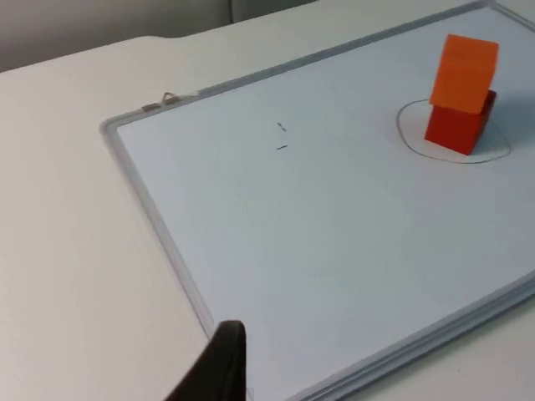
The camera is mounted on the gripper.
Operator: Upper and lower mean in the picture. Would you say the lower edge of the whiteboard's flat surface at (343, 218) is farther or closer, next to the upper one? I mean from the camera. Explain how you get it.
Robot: Normal (right, down, forward): [-0.03, -0.66, -0.75]
Result: Closer.
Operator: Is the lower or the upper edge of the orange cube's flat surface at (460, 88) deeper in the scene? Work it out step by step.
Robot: Normal (right, down, forward): [-0.44, 0.62, -0.65]
Result: Lower.
